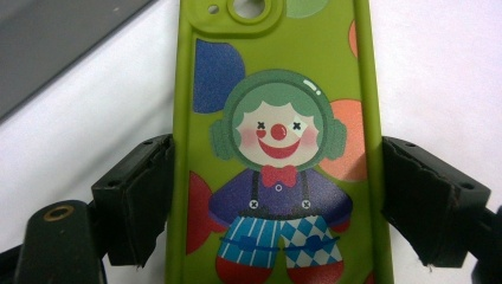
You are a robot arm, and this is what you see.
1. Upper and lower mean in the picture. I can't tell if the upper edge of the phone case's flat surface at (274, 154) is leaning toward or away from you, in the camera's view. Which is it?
away
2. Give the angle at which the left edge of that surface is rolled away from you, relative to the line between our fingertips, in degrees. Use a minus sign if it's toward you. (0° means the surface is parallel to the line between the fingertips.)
0
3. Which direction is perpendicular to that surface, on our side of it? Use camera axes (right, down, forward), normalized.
(0.00, -0.19, -0.98)
